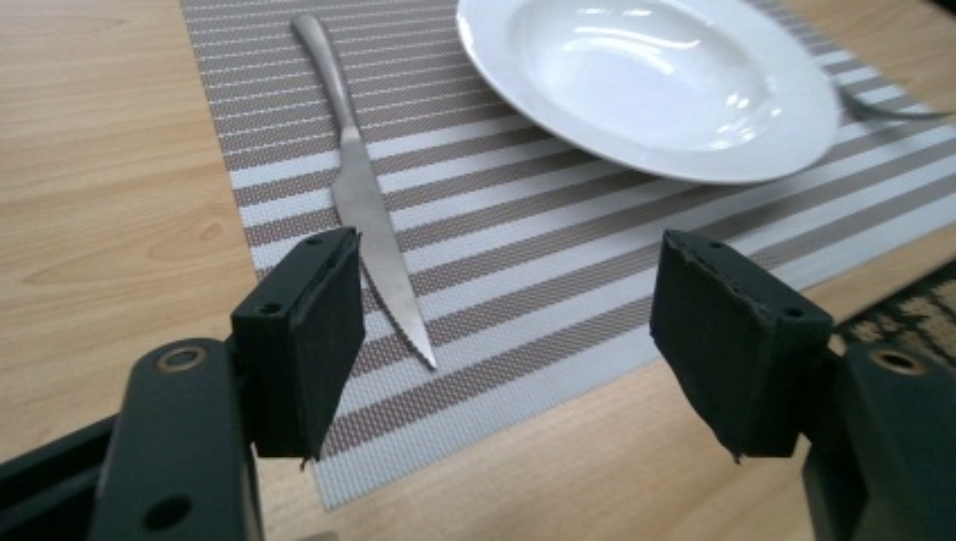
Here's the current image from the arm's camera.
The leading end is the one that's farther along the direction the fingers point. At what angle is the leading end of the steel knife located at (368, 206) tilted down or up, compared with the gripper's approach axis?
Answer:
42 degrees up.
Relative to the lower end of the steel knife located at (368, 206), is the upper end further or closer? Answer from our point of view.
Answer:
Further.
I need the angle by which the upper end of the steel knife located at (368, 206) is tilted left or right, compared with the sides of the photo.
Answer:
16 degrees left.
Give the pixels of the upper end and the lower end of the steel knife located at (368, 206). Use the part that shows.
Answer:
(311, 15) and (418, 374)
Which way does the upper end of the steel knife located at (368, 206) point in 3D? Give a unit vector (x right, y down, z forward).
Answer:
[-0.33, -0.81, 0.49]
